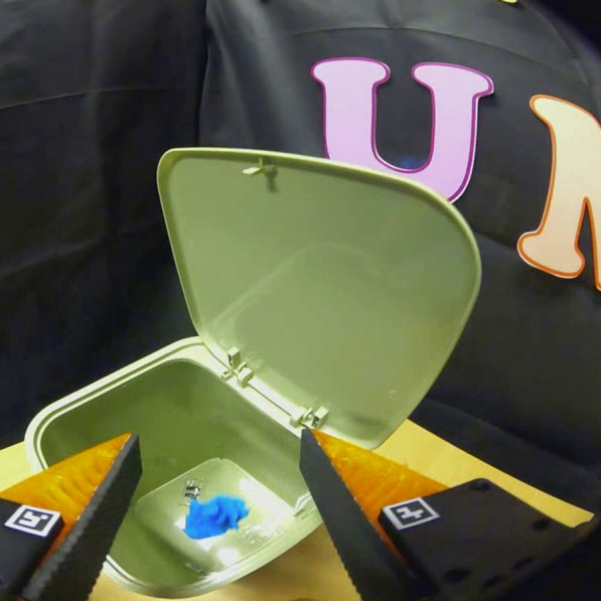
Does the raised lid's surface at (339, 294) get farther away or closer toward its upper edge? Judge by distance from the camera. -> Closer.
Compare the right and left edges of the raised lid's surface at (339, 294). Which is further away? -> The left edge.
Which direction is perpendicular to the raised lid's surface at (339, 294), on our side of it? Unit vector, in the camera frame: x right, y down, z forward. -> [-0.59, 0.48, -0.65]
